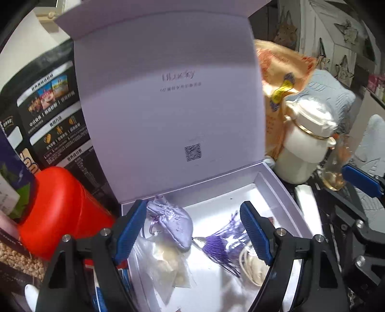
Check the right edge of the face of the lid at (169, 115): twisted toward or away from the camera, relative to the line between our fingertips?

away

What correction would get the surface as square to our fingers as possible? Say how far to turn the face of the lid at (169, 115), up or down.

turn it 8° up

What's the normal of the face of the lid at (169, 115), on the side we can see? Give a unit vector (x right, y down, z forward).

x=0.26, y=0.35, z=-0.90

